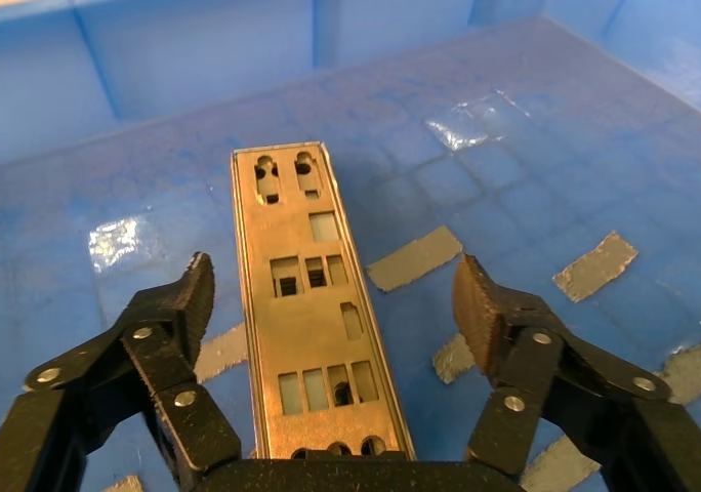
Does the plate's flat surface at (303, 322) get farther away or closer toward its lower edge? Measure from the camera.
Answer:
Closer.
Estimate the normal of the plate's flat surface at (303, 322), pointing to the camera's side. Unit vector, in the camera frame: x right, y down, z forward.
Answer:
[0.08, -0.62, -0.78]
